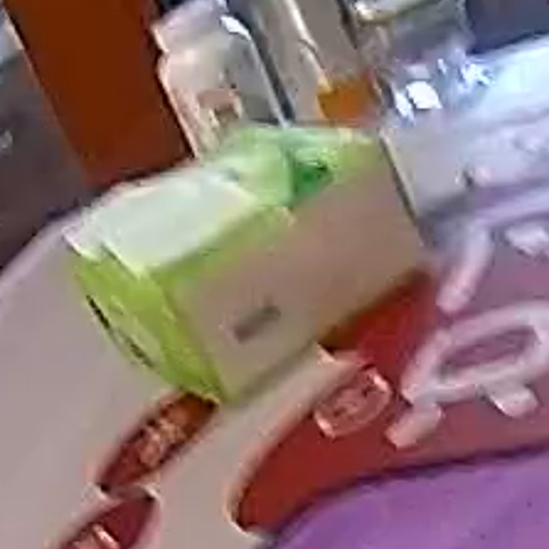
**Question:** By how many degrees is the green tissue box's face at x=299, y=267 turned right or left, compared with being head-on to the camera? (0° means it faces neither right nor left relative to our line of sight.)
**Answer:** 23° right.

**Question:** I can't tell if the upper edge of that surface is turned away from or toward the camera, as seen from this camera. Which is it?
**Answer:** Toward the camera.

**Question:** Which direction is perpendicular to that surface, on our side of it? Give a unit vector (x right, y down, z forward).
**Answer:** [0.37, 0.15, -0.92]

